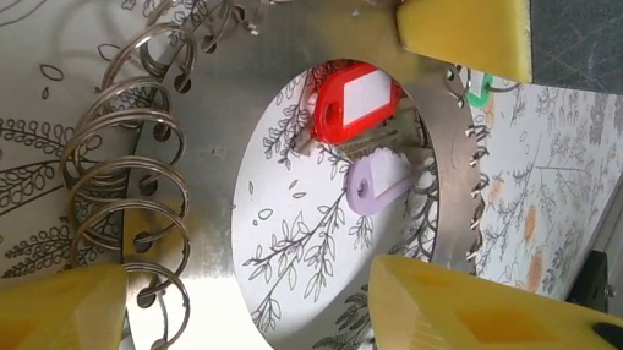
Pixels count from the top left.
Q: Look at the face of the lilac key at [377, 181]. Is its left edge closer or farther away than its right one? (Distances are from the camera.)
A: closer
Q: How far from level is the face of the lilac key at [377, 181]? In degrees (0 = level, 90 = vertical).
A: 2 deg
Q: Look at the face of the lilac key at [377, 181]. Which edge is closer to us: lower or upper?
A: upper
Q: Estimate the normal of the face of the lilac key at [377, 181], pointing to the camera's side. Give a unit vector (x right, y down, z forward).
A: x=0.77, y=0.18, z=-0.62
